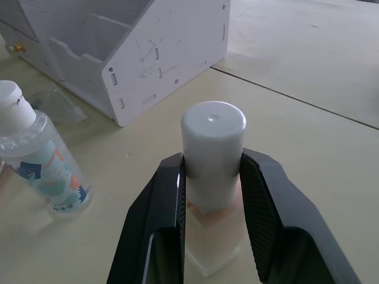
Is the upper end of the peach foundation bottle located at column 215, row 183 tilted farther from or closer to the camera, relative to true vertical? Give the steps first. Ends: upper column 214, row 101; lower column 215, row 276
Axis, lower to upper (right, down, forward): x=-0.07, y=-0.82, z=-0.56
Up: x=-0.04, y=-0.67, z=-0.74
Result: farther
